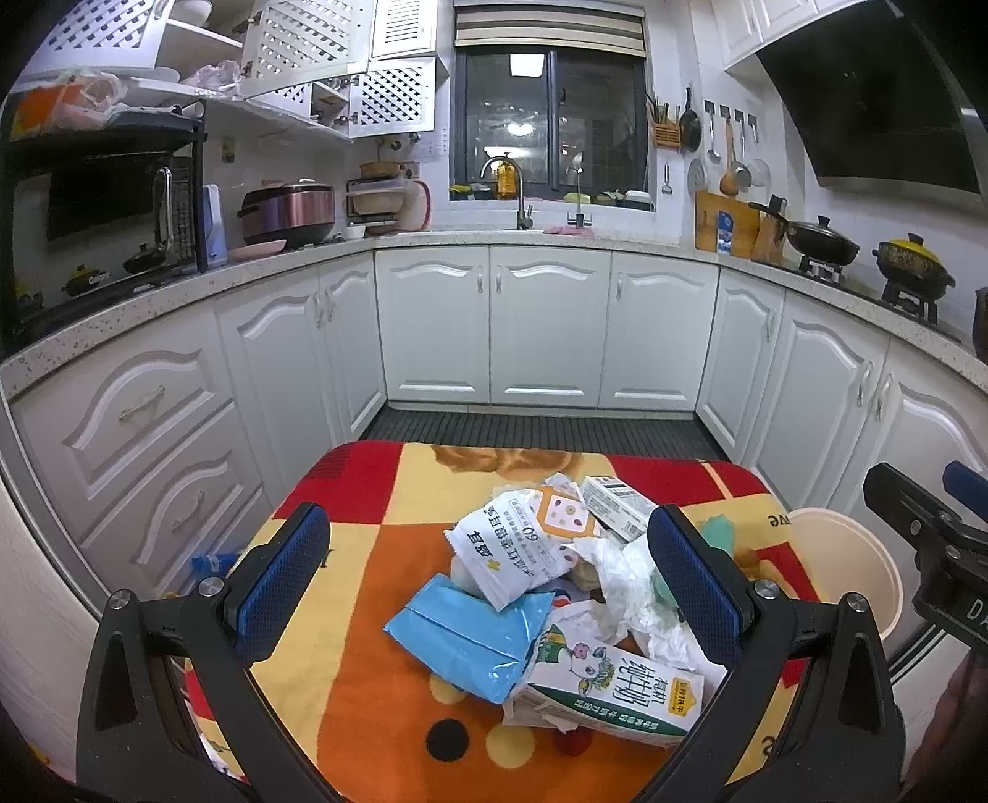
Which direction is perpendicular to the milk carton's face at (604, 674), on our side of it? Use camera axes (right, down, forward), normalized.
[0.23, -0.85, -0.48]

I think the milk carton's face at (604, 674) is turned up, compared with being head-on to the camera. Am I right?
Yes

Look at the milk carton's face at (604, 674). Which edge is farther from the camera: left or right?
Right

